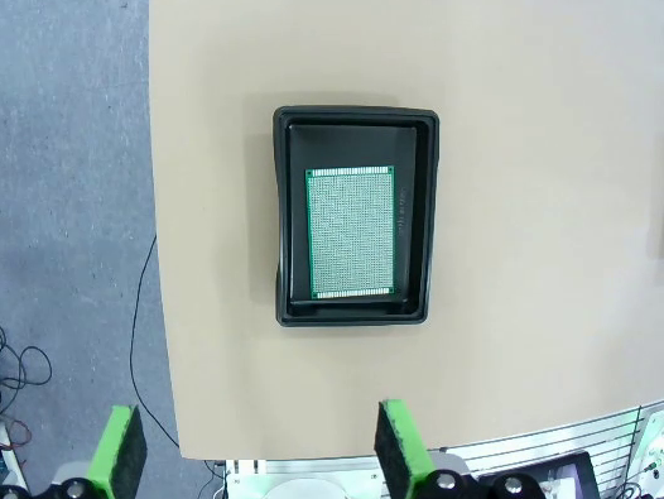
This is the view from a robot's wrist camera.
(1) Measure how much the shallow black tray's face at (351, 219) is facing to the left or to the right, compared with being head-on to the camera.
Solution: to the right by 10°
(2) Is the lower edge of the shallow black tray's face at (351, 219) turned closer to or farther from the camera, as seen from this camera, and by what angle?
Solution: farther from the camera by 10°
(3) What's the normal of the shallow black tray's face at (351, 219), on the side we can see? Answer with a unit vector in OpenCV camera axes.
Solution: (0.14, 0.23, -0.96)
